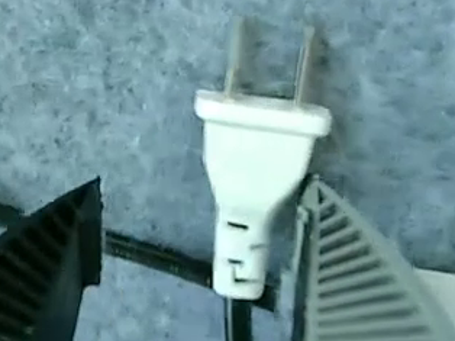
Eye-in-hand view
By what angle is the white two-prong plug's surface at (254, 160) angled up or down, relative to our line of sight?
25° down
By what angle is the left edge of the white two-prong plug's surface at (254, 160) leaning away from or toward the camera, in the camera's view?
0°
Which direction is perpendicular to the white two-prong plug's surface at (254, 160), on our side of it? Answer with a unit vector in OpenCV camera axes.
x=-0.04, y=0.44, z=-0.90
